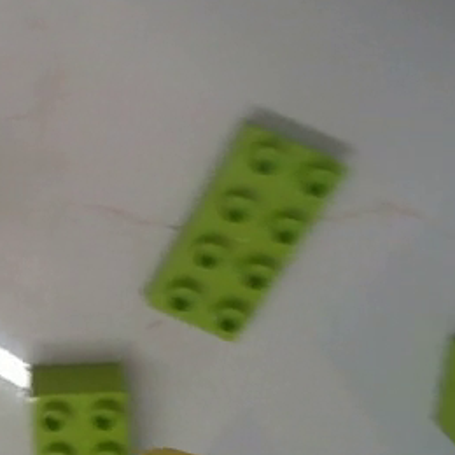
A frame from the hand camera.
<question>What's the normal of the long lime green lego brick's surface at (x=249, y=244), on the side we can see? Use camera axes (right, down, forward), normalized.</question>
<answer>[0.14, 0.23, -0.96]</answer>
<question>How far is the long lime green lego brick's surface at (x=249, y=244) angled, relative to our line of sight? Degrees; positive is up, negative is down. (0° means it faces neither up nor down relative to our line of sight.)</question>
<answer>-15</answer>
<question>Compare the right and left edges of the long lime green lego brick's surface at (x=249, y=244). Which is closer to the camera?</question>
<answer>the left edge</answer>
